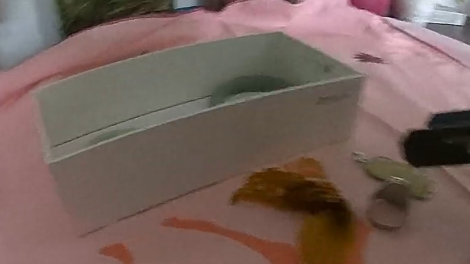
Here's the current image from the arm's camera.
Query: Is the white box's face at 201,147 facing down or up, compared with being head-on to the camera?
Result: Down.
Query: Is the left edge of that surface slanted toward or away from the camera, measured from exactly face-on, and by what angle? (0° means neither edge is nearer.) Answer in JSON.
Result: {"direction": "toward", "degrees": 30}
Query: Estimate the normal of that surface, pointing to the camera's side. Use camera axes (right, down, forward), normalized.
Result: [0.50, 0.45, -0.74]
